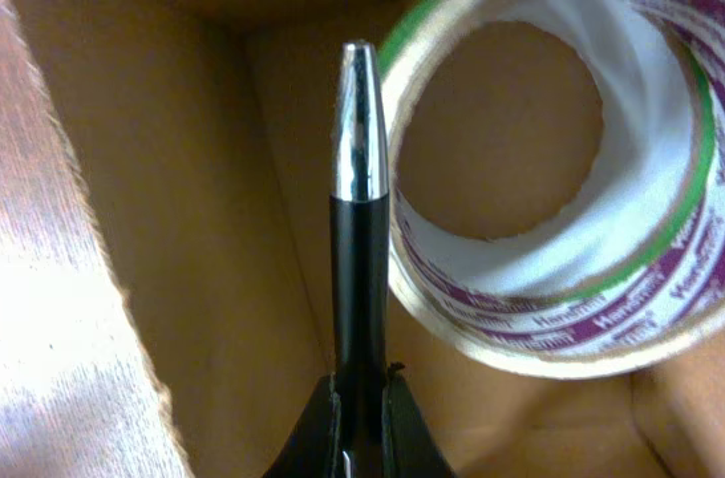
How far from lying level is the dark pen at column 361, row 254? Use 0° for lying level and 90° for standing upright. 1 deg
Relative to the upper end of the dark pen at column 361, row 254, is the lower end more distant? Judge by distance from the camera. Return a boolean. True
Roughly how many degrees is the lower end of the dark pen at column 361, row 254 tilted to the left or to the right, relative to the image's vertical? 0 deg
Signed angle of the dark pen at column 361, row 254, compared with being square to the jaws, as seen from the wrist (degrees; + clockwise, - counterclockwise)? 0
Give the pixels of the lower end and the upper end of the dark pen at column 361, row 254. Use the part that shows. column 360, row 476 and column 363, row 41
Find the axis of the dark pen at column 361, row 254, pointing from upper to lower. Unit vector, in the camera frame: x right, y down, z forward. x=-0.01, y=0.95, z=0.30
